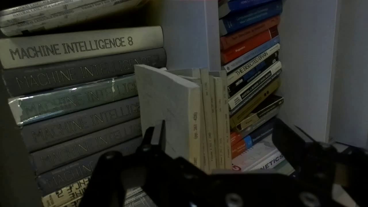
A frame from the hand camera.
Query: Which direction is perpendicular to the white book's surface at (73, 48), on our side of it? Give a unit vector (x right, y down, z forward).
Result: (0.54, 0.19, -0.82)
